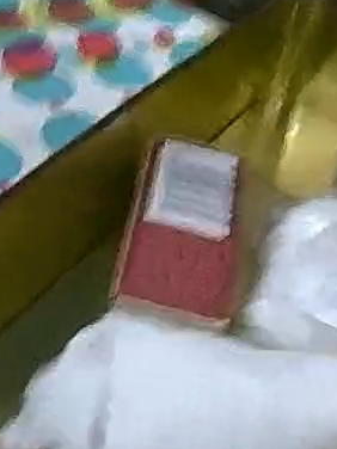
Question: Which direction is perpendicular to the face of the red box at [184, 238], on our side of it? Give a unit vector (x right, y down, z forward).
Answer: x=0.22, y=-0.67, z=-0.71

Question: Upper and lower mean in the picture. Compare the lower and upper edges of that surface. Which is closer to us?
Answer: Lower

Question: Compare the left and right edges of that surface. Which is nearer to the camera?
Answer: Left

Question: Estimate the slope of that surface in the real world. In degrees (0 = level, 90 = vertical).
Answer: 4 deg

